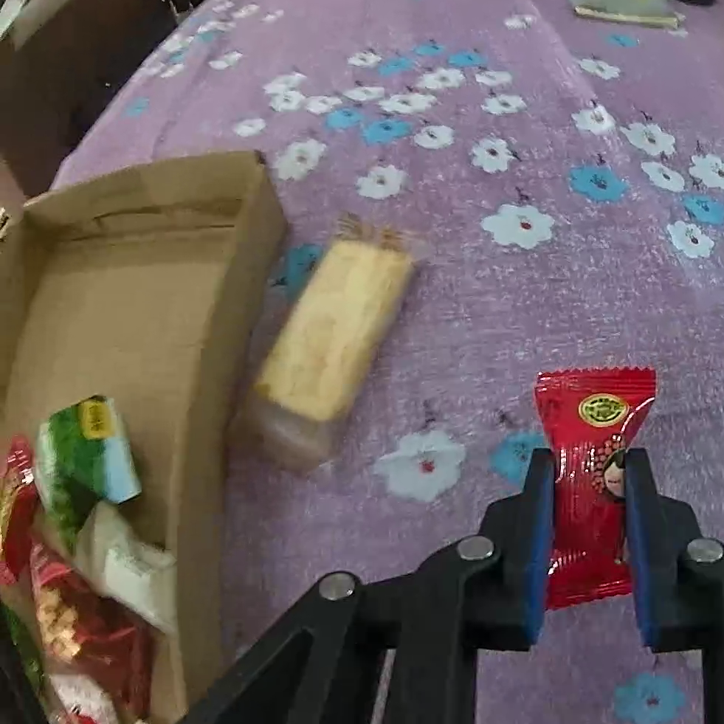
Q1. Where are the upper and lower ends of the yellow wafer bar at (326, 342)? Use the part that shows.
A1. (387, 228) and (276, 462)

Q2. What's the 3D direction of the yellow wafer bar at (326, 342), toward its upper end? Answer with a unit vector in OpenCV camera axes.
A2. x=0.40, y=-0.87, z=0.28

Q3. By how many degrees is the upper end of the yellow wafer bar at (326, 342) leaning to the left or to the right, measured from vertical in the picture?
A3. Right by 25°

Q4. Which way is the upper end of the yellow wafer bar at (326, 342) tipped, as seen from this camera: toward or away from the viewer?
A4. Away

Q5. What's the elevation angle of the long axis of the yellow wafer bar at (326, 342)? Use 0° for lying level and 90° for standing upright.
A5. 3°

